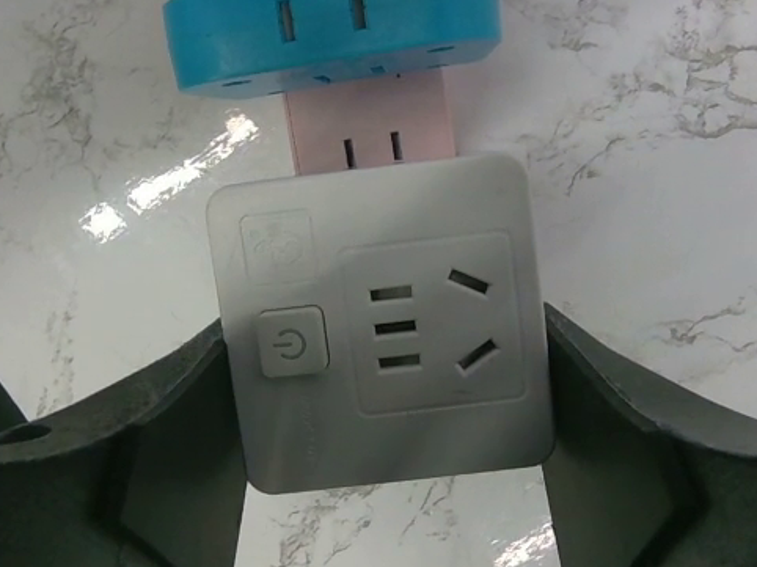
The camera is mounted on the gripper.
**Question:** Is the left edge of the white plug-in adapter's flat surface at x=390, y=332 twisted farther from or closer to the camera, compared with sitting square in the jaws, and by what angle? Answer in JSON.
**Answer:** {"direction": "none", "degrees": 0}

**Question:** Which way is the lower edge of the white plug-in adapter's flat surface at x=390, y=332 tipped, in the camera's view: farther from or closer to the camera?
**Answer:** Farther

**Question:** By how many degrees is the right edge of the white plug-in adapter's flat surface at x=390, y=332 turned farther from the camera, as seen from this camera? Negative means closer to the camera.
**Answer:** -1

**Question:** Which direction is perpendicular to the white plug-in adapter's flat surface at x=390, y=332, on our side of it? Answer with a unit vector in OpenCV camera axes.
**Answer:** [-0.04, 0.18, -0.98]

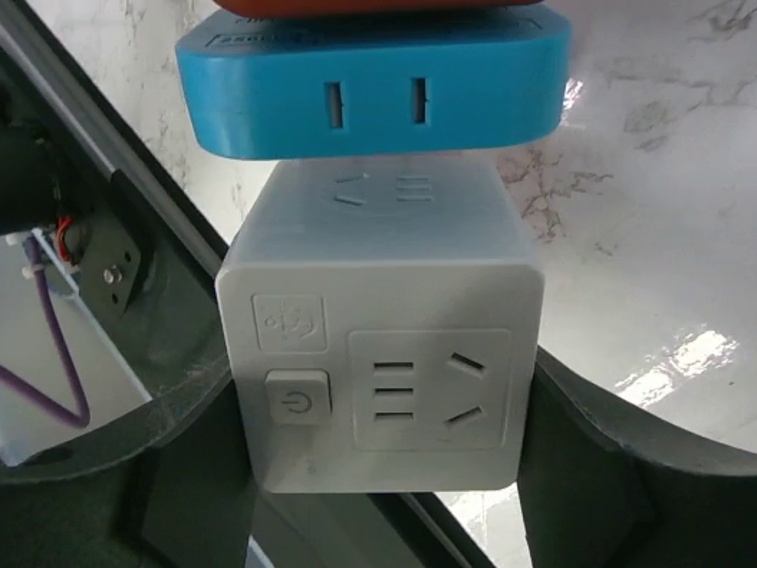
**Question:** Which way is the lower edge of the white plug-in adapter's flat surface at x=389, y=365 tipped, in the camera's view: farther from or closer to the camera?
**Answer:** Farther

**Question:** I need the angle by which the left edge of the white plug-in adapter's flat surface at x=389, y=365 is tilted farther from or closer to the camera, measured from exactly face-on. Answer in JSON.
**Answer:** {"direction": "farther", "degrees": 3}

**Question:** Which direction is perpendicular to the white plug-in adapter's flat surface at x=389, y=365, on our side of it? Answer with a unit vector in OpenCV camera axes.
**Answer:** [-0.06, 0.44, -0.90]

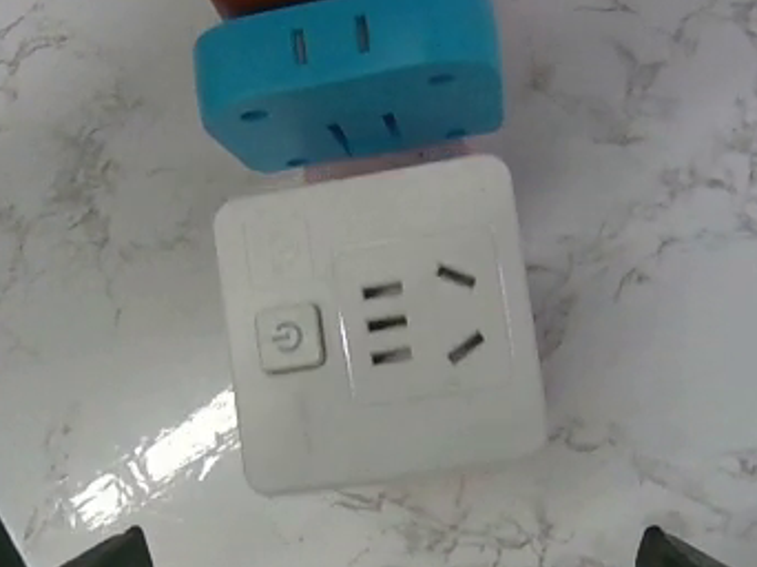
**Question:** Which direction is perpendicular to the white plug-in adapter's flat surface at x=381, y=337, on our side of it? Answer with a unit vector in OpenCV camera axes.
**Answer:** [-0.13, -0.22, -0.97]

